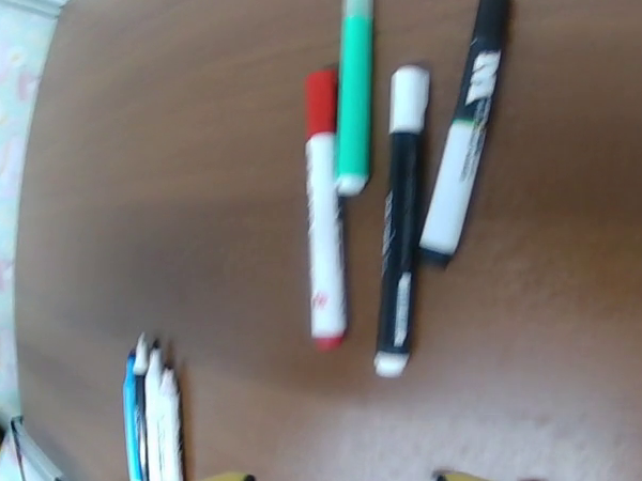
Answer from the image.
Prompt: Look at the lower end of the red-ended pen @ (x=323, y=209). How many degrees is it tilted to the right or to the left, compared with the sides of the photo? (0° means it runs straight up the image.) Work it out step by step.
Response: Ends: lower (x=332, y=349); upper (x=317, y=70)
Result: to the right by 3°

